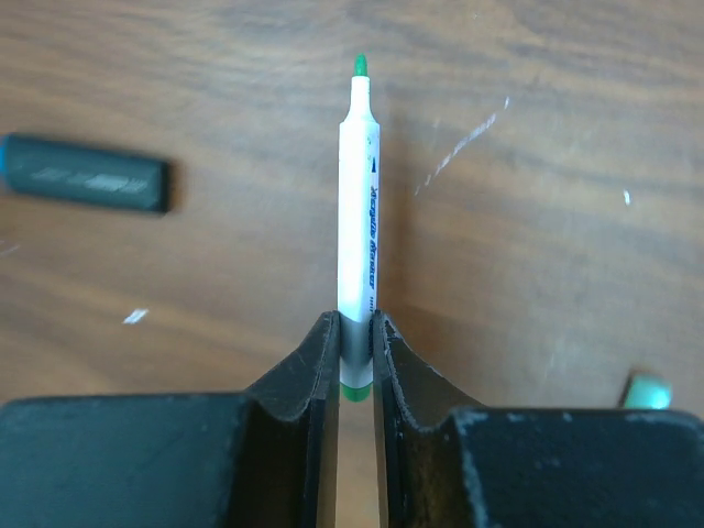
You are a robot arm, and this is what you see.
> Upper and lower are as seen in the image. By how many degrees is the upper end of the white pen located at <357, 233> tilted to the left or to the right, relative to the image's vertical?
1° right.
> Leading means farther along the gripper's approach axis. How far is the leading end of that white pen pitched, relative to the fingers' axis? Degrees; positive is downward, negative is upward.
-47
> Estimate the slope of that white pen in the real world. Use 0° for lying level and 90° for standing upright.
4°.
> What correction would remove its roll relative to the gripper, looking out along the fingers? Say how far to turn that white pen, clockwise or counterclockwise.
Turn it 1° CCW.
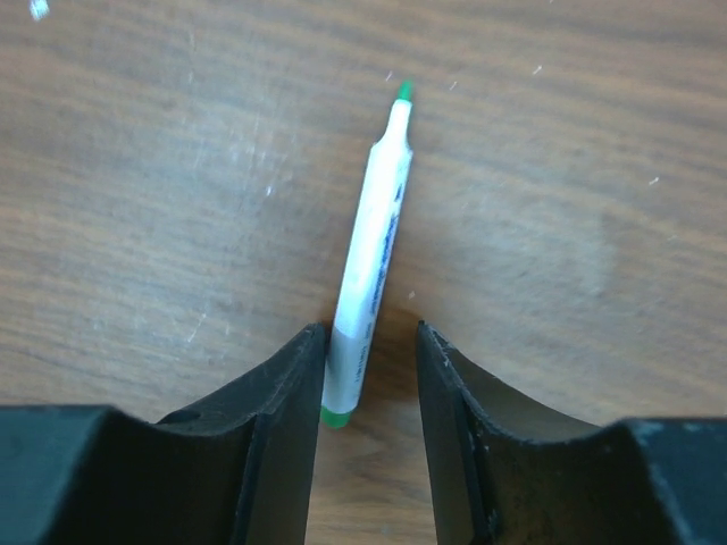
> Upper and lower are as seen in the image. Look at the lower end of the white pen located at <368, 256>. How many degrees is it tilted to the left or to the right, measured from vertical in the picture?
12° left.
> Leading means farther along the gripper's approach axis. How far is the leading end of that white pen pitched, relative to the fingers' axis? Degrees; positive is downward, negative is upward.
-49
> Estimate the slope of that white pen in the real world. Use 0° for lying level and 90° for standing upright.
0°.
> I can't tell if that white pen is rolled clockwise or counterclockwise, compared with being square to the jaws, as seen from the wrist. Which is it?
CW.
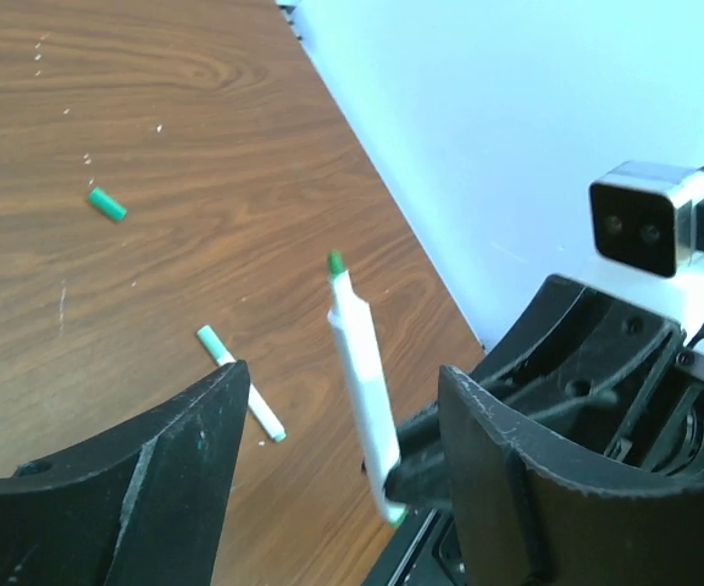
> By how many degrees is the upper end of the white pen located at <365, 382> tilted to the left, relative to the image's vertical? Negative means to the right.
13
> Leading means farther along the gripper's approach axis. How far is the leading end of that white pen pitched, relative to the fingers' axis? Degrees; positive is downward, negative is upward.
-66
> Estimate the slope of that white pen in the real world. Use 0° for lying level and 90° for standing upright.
28°.
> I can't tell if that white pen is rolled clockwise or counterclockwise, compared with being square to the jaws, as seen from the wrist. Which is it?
CCW.
